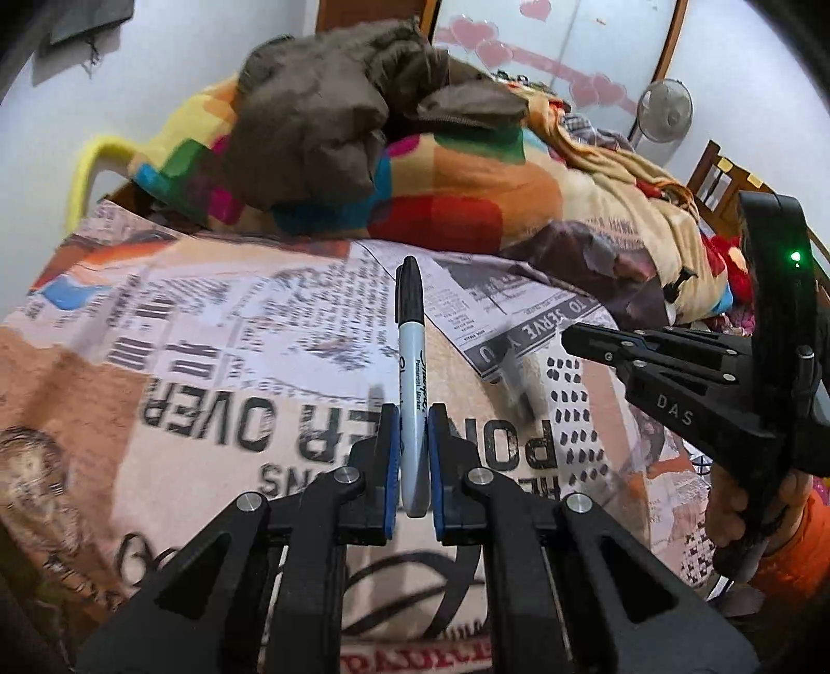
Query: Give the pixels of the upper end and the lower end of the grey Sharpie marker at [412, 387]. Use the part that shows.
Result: [408, 256] and [417, 517]
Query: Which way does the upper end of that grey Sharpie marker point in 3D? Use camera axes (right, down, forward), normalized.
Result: x=-0.03, y=-0.82, z=0.56
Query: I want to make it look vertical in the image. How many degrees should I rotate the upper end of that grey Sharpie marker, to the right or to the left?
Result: turn it to the right by 2 degrees
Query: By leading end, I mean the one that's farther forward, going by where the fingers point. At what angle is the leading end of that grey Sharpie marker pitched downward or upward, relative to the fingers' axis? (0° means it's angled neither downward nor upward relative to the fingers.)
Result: upward by 40 degrees
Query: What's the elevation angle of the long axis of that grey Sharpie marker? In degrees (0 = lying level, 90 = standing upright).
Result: 2 degrees
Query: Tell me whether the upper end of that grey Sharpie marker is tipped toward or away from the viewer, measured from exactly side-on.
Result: away from the viewer
